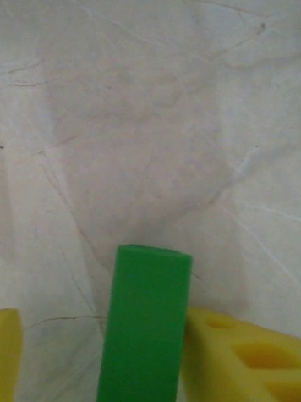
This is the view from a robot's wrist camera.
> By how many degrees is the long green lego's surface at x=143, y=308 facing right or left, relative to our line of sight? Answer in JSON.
{"direction": "right", "degrees": 3}
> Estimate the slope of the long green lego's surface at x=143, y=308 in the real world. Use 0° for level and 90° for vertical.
6 deg.
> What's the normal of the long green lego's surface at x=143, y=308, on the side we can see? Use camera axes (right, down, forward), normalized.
x=0.07, y=-0.18, z=-0.98
